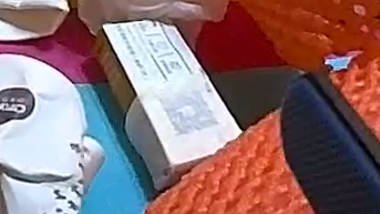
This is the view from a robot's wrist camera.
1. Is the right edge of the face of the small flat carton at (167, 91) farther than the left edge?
yes
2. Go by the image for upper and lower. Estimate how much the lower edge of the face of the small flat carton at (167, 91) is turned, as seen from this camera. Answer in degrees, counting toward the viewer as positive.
39
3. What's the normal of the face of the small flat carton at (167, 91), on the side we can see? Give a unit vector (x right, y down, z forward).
(0.29, -0.59, -0.75)
